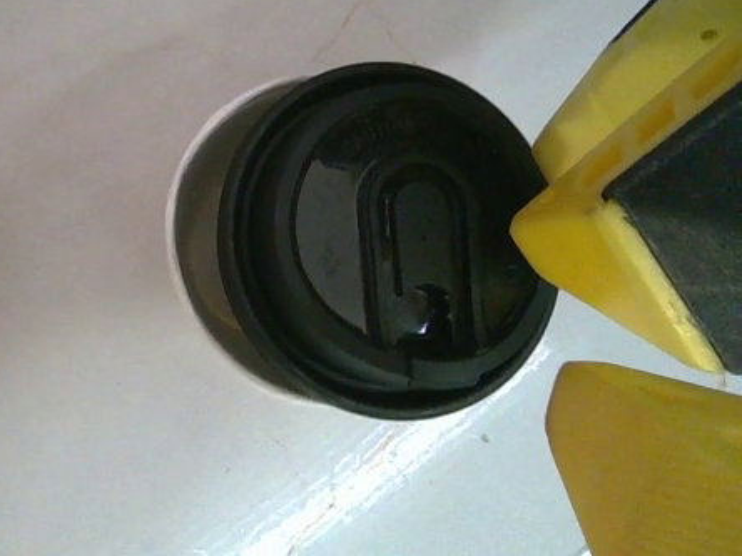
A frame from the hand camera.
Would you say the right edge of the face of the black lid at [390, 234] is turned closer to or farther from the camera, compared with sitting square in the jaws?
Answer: Farther
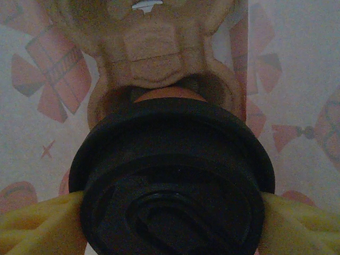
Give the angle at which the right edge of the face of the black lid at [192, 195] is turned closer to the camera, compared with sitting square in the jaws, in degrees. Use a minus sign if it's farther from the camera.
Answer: -1
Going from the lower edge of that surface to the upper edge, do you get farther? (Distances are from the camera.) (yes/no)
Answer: No
